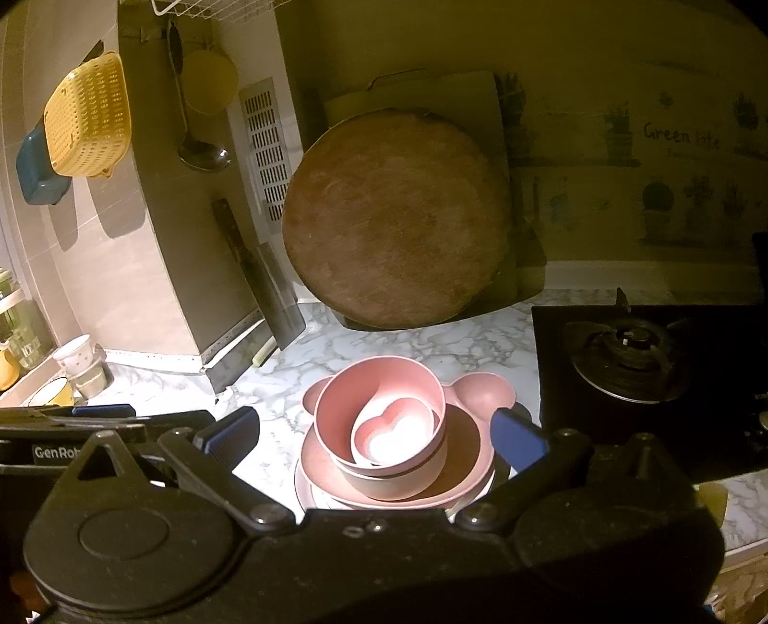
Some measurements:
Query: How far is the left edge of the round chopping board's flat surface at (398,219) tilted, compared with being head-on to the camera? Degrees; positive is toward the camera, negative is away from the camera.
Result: 0
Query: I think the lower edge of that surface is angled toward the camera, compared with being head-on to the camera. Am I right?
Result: no
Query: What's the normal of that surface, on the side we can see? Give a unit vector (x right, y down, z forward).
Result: x=-0.03, y=0.47, z=-0.88
